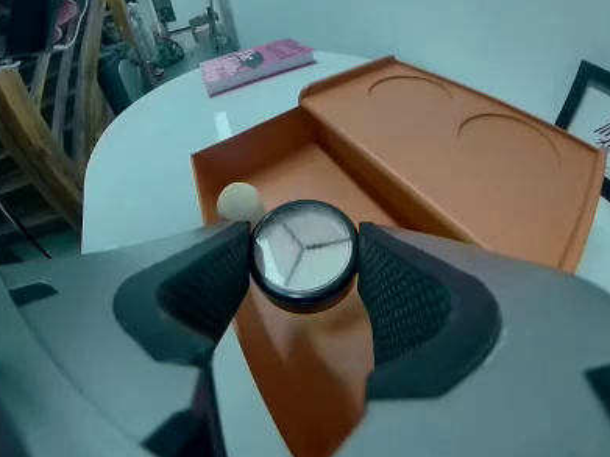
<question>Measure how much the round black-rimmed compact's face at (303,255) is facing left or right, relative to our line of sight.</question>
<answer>4 degrees left</answer>
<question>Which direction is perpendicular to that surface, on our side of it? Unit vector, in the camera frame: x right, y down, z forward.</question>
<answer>(-0.07, -0.18, -0.98)</answer>
